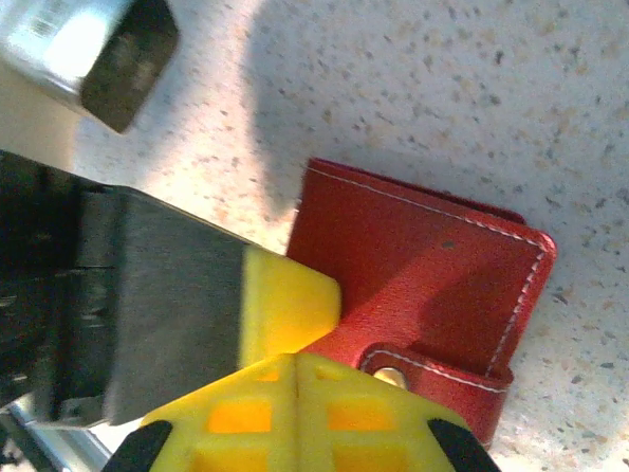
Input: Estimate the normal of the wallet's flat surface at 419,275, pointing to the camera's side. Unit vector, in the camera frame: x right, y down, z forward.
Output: [-0.51, 0.00, -0.86]
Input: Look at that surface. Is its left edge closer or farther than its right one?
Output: Farther.
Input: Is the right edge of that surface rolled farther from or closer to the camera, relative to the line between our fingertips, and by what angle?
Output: 33° closer.
